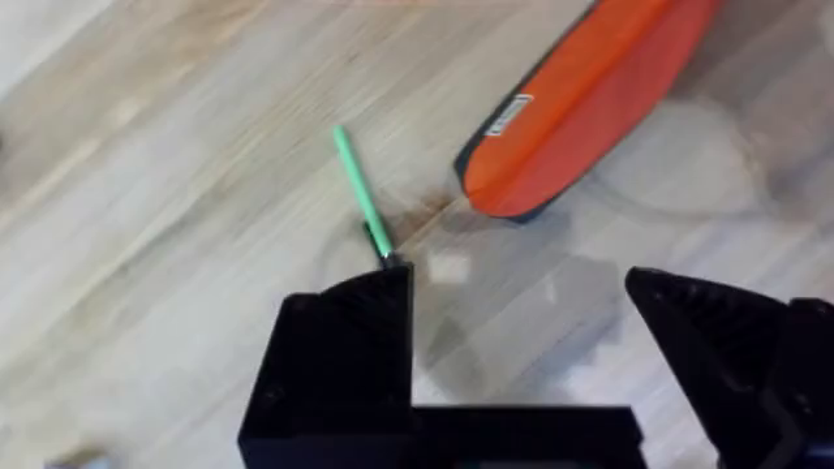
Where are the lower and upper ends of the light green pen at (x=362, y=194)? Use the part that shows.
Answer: (x=389, y=260) and (x=335, y=126)
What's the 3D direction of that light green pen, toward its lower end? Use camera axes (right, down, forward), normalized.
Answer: x=0.38, y=0.92, z=-0.08
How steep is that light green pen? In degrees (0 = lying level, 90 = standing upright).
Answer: 0°
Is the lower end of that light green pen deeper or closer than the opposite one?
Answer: Closer
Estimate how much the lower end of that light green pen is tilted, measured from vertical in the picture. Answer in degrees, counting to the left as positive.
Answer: -22
